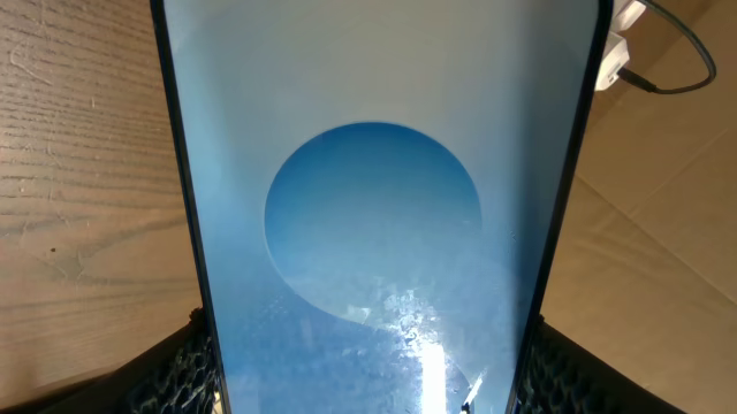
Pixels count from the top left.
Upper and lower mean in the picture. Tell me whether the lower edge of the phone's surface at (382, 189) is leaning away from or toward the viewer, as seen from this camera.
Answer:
Away
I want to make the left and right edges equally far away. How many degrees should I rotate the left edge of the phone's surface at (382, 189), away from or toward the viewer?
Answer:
Turn it 2° away from the viewer
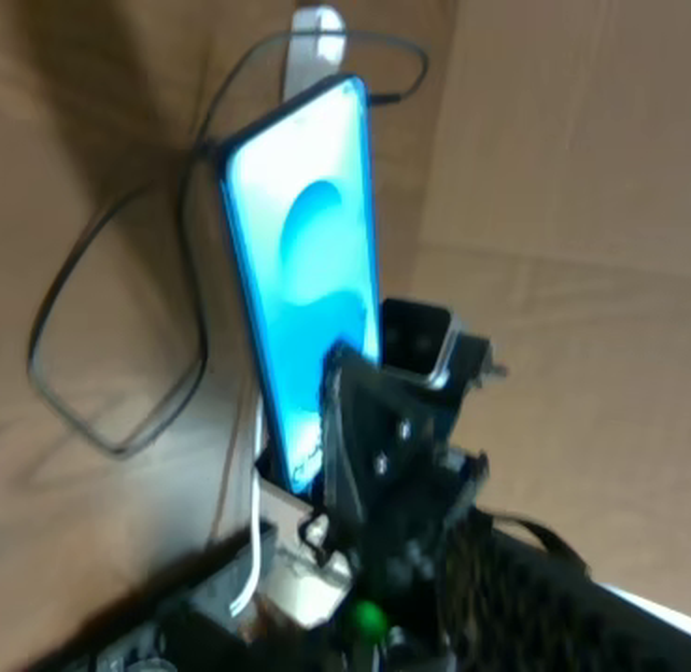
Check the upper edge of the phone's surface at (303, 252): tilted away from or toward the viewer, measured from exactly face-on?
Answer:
Toward
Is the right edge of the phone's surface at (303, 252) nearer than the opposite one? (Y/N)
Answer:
N
